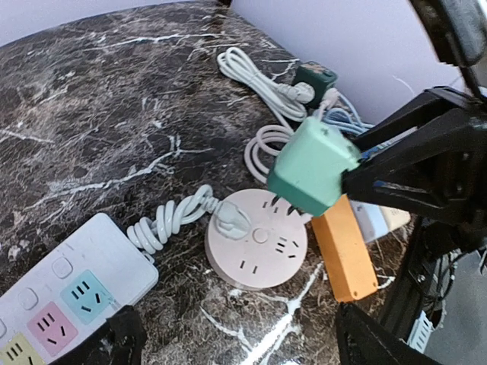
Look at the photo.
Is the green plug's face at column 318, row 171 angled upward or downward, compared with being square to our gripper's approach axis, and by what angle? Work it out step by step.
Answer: Normal (right, down, forward): [-0.14, 0.43, -0.89]
Fingers: [-0.02, -0.40, 0.92]
Result: 2° down
